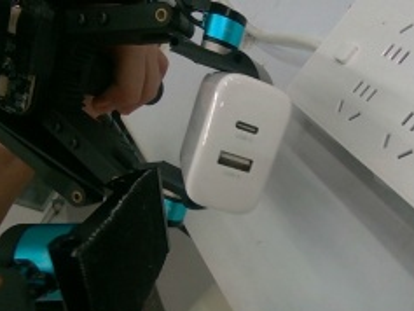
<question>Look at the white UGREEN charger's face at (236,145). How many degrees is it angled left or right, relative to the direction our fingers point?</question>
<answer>right by 8°</answer>
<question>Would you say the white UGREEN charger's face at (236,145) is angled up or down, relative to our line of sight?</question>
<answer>down</answer>
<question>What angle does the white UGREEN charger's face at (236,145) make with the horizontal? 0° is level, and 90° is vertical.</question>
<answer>65°</answer>
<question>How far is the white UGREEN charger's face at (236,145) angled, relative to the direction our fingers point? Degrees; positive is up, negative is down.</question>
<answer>-4</answer>
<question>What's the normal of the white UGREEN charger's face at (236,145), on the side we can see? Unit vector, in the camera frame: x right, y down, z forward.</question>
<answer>x=-0.03, y=0.24, z=-0.97</answer>
